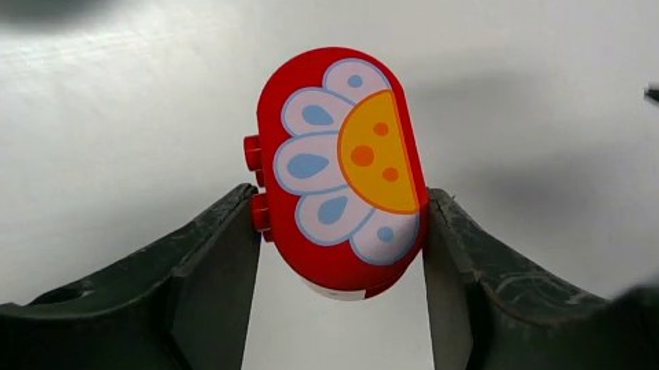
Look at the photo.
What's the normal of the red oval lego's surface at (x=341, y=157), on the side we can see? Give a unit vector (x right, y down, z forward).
[-0.05, -0.24, -0.97]
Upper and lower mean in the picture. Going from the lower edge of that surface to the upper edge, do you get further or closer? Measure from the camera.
further
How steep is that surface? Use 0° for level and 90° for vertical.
35 degrees
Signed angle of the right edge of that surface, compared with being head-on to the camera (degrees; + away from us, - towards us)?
-2
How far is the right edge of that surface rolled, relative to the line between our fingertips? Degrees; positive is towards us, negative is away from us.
-1
